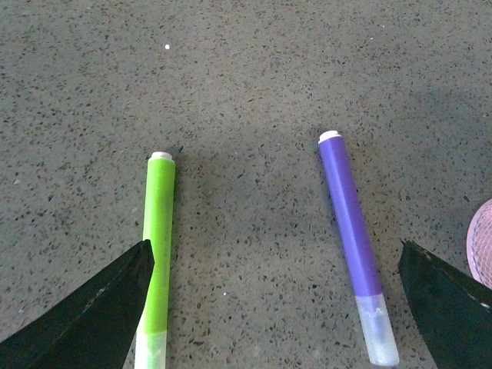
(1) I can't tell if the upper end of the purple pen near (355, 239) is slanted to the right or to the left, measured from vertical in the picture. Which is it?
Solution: Left
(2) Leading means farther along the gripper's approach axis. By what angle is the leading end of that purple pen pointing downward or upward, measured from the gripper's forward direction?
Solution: Up by 46°
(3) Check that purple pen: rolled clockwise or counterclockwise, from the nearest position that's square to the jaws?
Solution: CCW
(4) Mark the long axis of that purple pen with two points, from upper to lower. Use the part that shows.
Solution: (327, 131) and (386, 366)
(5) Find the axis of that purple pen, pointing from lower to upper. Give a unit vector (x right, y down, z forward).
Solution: [-0.17, -0.95, 0.25]
